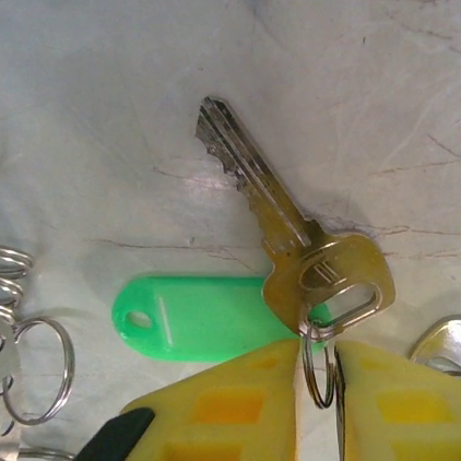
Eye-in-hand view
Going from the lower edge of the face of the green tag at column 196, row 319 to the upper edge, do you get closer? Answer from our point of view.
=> Yes.
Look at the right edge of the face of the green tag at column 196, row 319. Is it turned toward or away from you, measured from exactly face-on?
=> Toward me.
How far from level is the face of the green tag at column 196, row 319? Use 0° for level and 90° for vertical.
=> 3 deg.
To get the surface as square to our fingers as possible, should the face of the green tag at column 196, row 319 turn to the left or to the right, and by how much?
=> Turn it 5 deg to the right.
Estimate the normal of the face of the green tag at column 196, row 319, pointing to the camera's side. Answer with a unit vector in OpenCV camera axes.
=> [-0.25, 0.46, -0.85]
